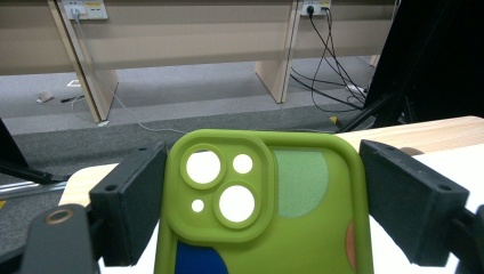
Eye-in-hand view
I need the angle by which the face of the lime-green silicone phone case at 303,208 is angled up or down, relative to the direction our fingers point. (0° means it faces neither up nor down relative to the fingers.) 28° up
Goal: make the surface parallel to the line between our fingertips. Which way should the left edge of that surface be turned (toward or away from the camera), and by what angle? Turn it 1° away from the camera
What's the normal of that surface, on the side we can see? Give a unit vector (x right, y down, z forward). [0.01, -0.18, -0.98]
